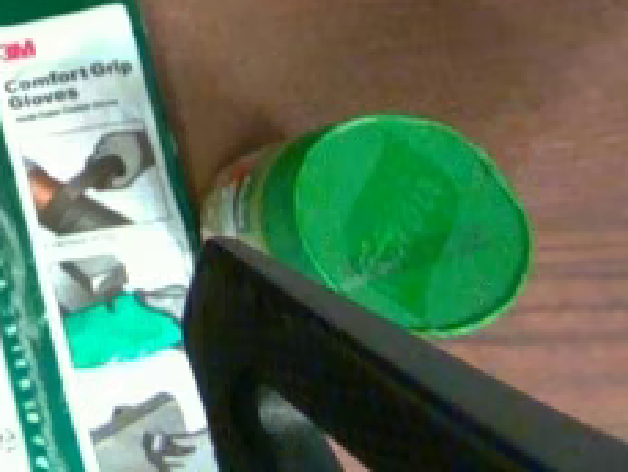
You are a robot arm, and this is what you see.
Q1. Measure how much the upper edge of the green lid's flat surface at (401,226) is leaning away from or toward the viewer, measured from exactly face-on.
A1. Away by 6°.

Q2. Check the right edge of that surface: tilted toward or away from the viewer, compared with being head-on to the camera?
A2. Away.

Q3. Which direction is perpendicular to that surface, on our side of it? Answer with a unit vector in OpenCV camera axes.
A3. [0.41, -0.08, -0.91]

